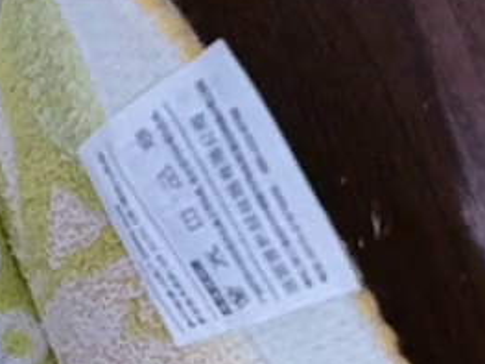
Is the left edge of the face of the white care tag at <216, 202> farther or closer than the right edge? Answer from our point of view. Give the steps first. Normal (right, down, forward): x=-0.52, y=0.30, z=-0.80
Result: farther
